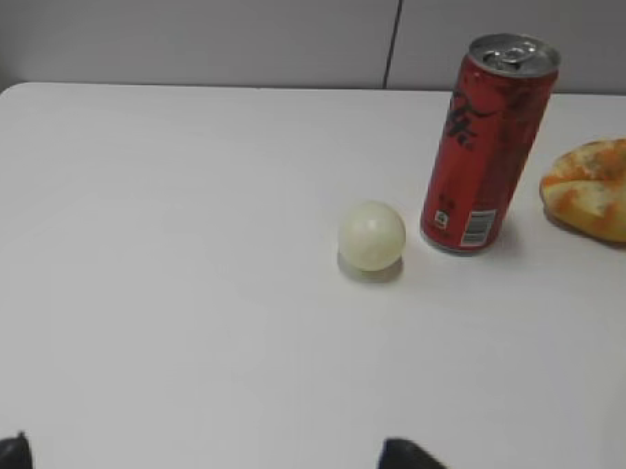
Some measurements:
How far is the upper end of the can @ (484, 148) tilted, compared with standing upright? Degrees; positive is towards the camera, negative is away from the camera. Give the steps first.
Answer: Ends: upper (521, 35); lower (450, 251)
Axis, lower to upper (right, down, forward): x=0.10, y=-0.78, z=-0.61
Up: x=0.08, y=-0.77, z=-0.64
Result: -2
